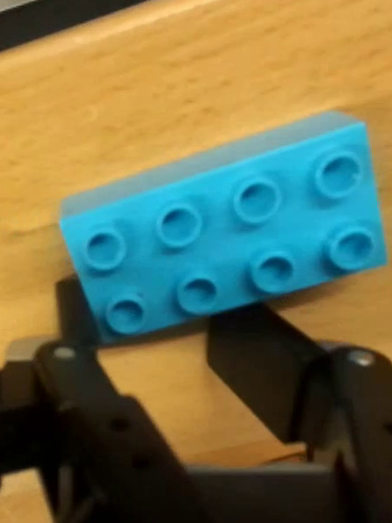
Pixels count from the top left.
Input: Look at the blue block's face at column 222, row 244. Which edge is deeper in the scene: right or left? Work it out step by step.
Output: Normal (right, down, forward): x=0.14, y=0.31, z=-0.94
Result: The right edge.
